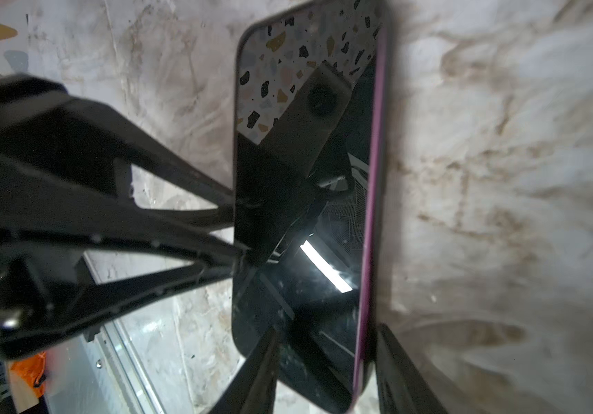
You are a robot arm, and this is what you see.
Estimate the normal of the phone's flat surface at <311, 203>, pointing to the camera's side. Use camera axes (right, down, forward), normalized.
(-0.58, 0.08, -0.81)

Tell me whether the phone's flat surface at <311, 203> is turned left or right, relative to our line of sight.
left

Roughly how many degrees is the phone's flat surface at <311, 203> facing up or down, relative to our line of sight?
5° down

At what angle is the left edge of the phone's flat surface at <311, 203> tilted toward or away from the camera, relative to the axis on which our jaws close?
28° away

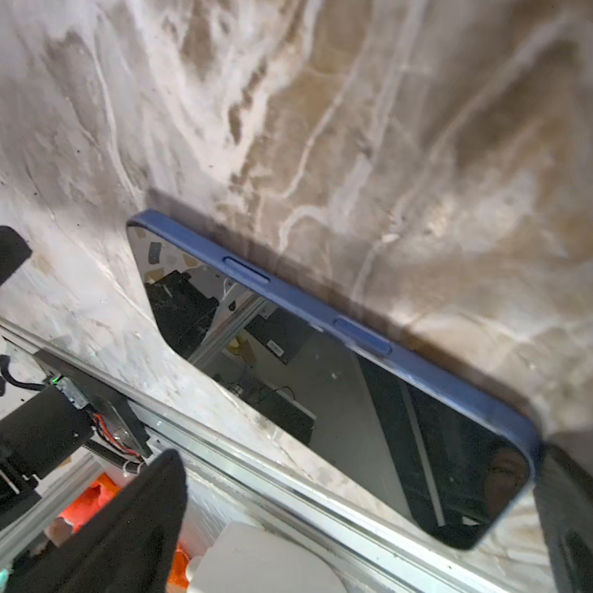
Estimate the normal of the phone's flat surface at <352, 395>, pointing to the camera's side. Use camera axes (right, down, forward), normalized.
(-0.61, 0.57, -0.55)

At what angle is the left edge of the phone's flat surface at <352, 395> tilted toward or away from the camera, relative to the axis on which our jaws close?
31° away

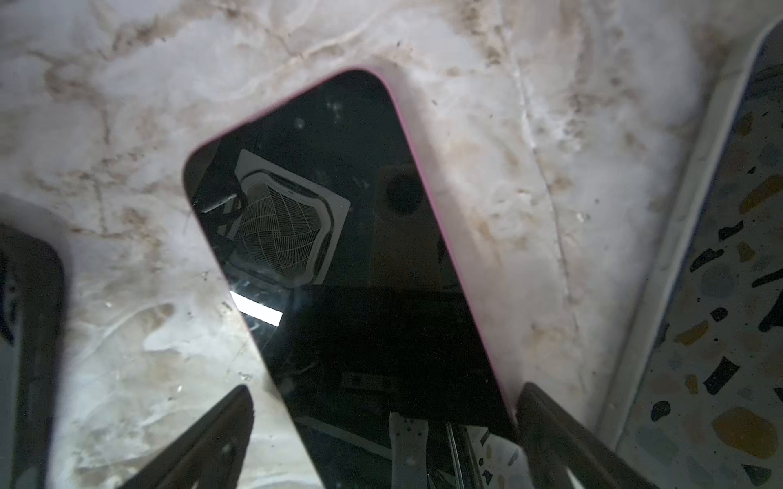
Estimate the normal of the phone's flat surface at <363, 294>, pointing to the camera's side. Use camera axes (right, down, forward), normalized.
(-0.06, 0.17, -0.98)

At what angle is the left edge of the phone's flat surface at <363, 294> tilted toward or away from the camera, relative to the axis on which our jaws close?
5° away

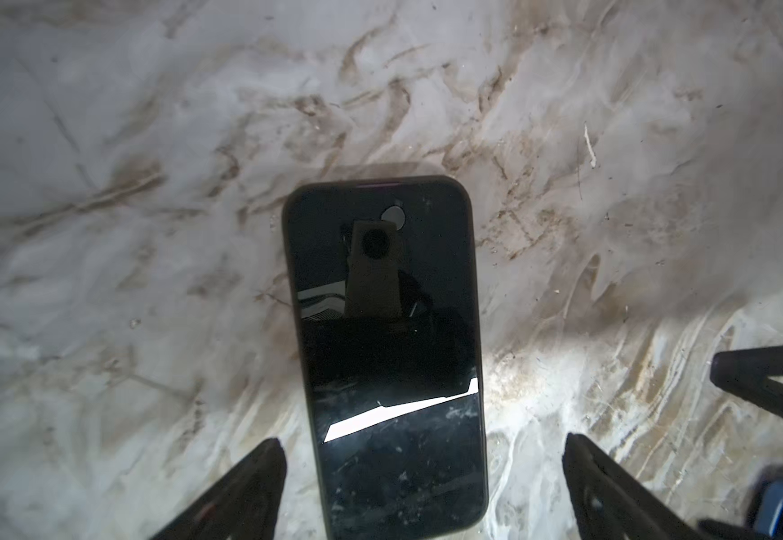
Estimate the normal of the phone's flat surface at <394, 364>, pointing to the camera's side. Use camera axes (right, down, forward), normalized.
(0.10, 0.10, -0.99)

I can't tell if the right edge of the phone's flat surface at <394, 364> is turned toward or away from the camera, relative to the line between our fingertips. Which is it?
away

